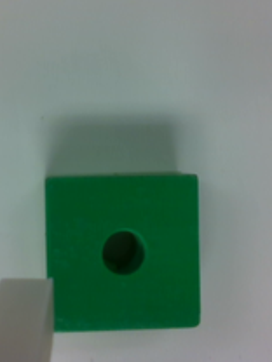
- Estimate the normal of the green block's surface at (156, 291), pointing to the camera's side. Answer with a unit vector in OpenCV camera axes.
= [0.16, 0.05, -0.99]
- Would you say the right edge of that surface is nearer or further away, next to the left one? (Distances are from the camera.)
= Further away
